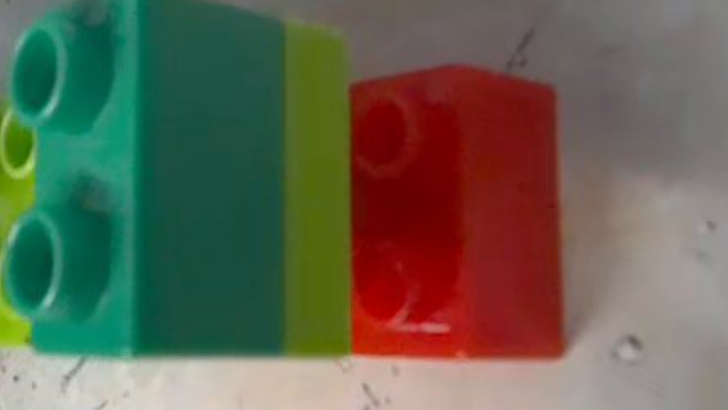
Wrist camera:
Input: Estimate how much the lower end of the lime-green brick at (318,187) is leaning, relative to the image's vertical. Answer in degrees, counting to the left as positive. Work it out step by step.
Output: Ends: lower (319,354); upper (317,21)
Result: 0
